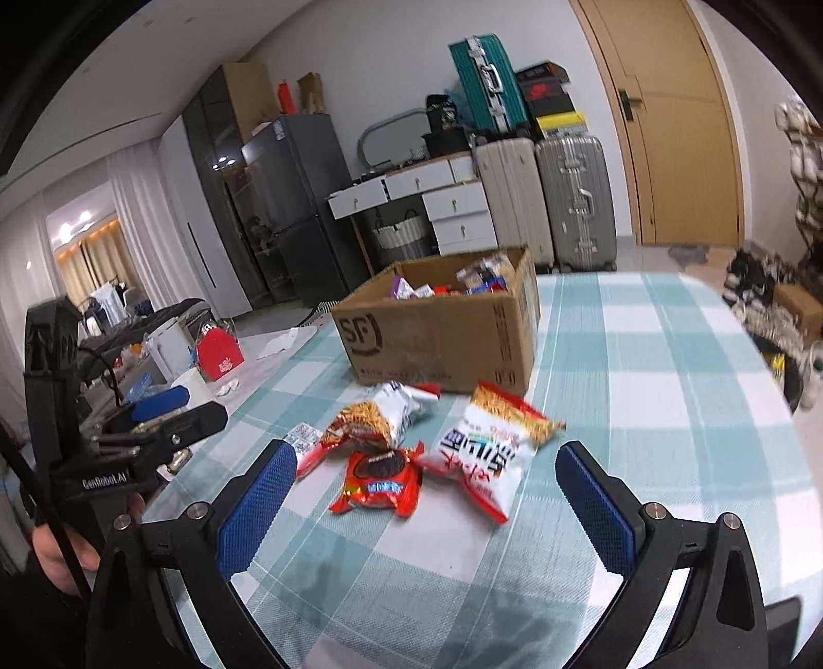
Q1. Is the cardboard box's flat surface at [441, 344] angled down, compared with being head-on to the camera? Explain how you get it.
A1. Normal (right, down, forward): x=-0.46, y=0.50, z=-0.74
Result: yes

